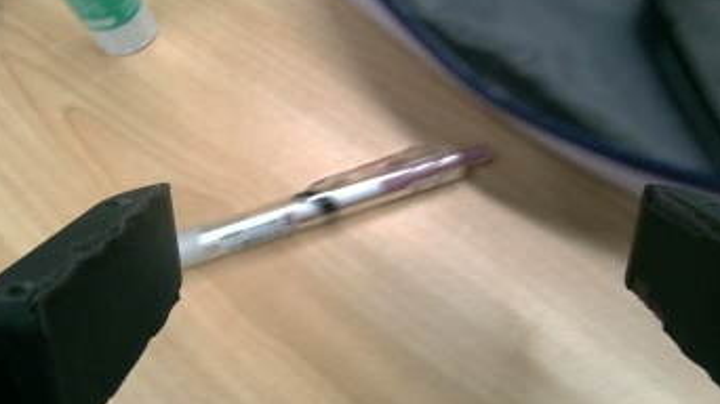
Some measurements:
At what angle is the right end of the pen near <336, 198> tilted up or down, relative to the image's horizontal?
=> 20 deg up
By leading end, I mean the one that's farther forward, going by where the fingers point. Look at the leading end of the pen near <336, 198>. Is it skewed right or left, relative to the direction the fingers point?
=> right
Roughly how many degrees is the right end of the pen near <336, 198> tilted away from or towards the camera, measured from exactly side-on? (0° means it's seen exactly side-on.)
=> 6 deg away from the camera
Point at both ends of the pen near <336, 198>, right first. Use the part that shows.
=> <485, 144> and <179, 256>
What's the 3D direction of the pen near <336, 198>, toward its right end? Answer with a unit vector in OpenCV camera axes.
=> x=0.93, y=-0.34, z=0.14
